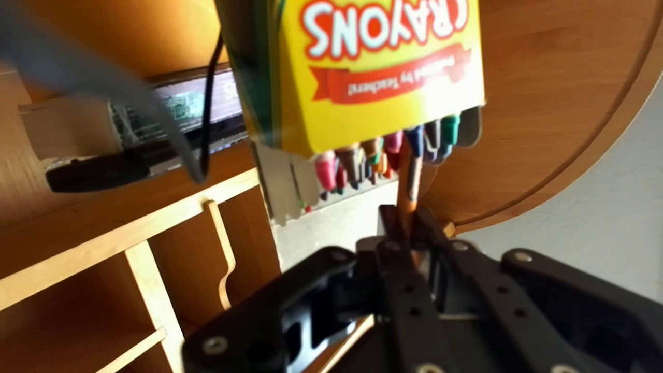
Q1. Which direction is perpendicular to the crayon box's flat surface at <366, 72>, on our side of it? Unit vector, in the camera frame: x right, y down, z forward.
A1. x=0.42, y=0.20, z=-0.88

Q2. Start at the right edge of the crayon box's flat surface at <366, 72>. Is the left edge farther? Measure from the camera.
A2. No

